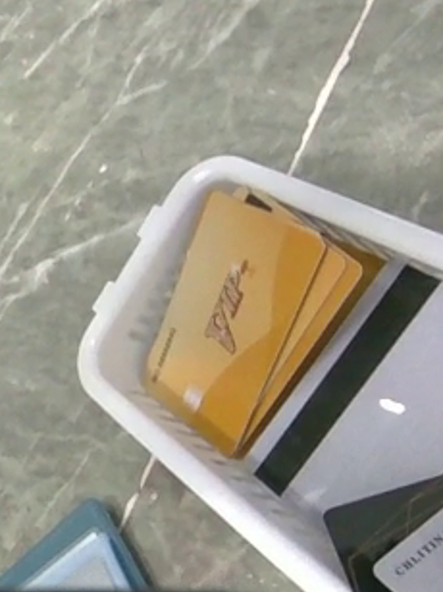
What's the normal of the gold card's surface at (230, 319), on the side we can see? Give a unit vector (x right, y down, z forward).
x=-0.69, y=-0.03, z=-0.72
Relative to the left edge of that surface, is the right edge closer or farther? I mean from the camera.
Closer
